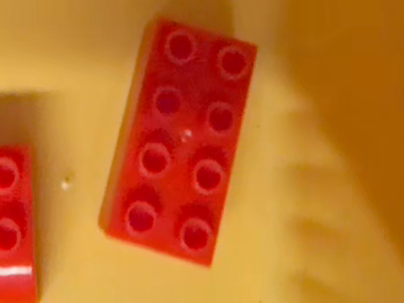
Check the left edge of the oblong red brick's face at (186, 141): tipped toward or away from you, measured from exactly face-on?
Toward
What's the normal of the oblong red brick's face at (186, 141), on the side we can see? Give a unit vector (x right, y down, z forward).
[0.27, 0.04, -0.96]
